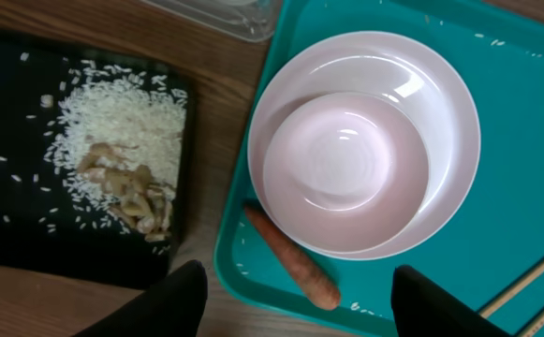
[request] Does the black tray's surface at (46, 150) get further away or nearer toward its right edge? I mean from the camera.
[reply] Nearer
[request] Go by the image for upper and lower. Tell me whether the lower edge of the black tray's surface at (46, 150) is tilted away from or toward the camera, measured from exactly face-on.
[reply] Away
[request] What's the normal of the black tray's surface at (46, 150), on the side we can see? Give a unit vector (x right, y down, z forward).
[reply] x=-0.10, y=0.22, z=-0.97
